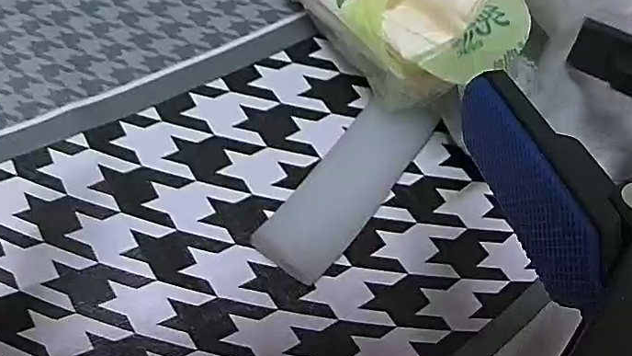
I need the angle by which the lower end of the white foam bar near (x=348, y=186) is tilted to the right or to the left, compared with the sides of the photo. To the left by 38°.
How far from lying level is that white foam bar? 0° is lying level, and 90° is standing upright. 3°.
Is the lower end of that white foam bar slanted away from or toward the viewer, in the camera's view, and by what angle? Toward the viewer by 29°.
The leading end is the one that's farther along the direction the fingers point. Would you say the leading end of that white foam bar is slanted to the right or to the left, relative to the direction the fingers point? To the right.
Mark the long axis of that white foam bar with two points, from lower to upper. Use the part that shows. (x=279, y=269) and (x=413, y=99)
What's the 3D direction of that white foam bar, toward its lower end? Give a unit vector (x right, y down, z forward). [-0.56, 0.69, -0.45]
